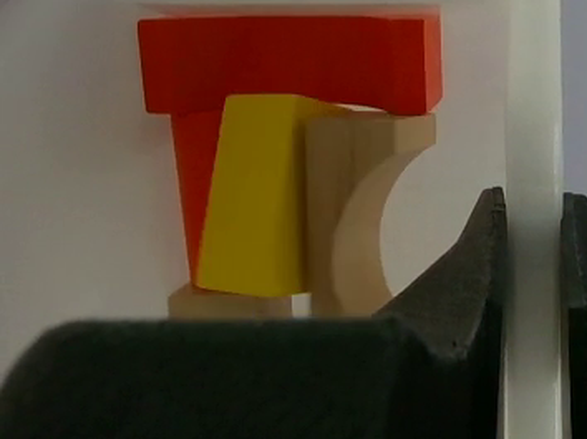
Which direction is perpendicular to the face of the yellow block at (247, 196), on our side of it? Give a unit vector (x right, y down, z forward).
x=-0.43, y=0.12, z=-0.89

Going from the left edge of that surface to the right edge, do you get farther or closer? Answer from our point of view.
closer

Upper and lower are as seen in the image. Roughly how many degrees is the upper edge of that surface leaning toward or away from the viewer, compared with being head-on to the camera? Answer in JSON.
{"direction": "toward", "degrees": 5}

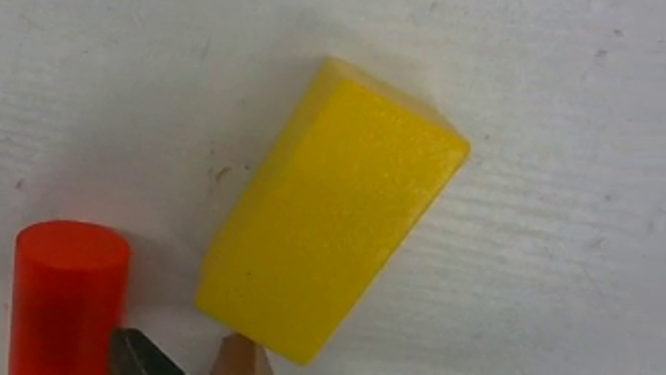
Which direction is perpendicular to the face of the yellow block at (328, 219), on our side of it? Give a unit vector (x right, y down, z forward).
x=0.06, y=0.32, z=-0.95

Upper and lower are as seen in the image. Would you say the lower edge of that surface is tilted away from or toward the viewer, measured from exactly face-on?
away

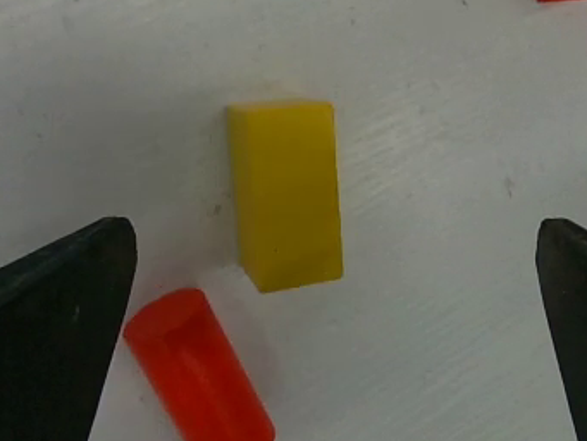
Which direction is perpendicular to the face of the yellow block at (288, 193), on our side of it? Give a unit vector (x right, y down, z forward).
x=0.19, y=0.22, z=-0.96

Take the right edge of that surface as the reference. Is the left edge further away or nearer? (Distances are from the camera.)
nearer

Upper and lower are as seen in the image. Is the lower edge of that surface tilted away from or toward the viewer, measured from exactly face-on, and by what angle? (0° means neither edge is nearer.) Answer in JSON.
{"direction": "away", "degrees": 11}

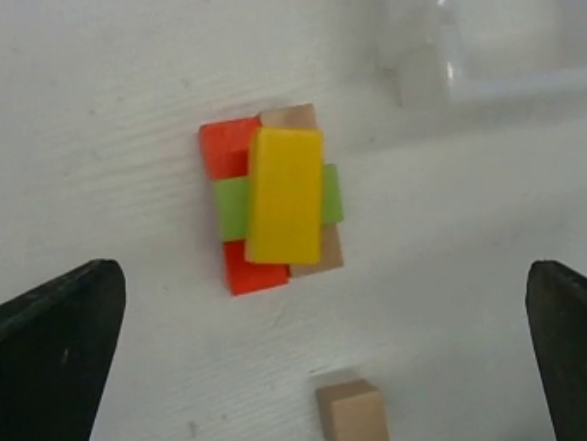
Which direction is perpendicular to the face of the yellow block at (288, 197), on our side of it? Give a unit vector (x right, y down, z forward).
x=0.27, y=0.05, z=-0.96

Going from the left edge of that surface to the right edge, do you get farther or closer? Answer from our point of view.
farther

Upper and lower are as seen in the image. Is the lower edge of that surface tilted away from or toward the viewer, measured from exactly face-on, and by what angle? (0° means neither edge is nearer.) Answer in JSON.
{"direction": "away", "degrees": 1}

